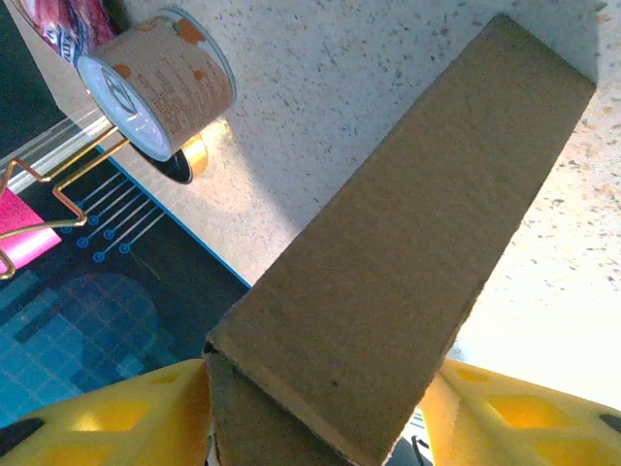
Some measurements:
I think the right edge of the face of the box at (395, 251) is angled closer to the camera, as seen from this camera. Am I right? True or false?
False
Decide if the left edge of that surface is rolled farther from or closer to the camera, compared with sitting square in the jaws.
Closer to the camera
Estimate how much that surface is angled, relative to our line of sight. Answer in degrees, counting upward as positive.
22
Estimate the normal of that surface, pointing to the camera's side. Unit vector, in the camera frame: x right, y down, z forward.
[0.22, -0.38, -0.90]
